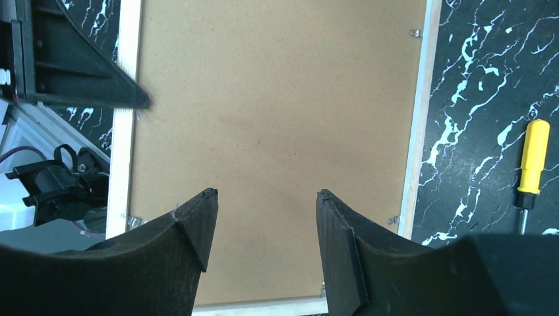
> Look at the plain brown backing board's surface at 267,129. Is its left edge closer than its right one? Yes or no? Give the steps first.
Normal (right, down, forward): x=0.33, y=0.05, z=-0.94
Result: Yes
